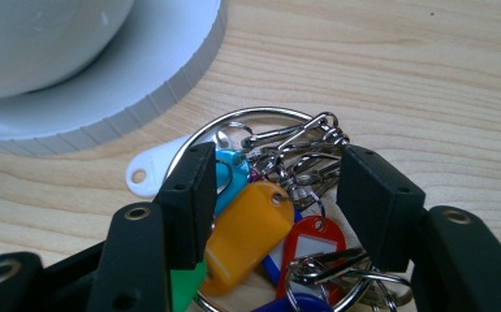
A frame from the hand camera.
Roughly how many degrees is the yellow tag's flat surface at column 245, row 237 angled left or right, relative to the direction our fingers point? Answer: 13° left
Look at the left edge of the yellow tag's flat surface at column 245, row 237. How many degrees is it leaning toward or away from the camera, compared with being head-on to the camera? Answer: 14° away
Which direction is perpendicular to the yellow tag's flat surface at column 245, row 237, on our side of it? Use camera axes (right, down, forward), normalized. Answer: [-0.22, -0.08, -0.97]
